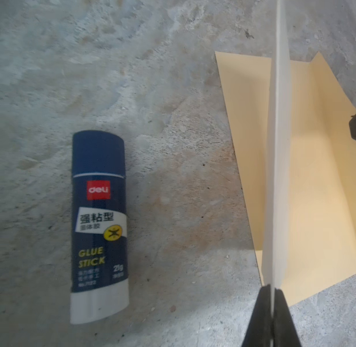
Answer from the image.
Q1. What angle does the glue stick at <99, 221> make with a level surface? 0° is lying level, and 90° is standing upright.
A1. 1°

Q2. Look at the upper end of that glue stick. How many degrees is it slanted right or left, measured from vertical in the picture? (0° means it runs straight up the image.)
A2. 2° left

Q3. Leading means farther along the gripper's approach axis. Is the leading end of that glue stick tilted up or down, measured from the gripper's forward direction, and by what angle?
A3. 55° up

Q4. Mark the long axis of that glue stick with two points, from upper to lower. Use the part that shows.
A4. <97, 130> and <102, 318>

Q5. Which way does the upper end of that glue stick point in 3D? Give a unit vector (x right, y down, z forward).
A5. x=-0.06, y=-0.97, z=0.24

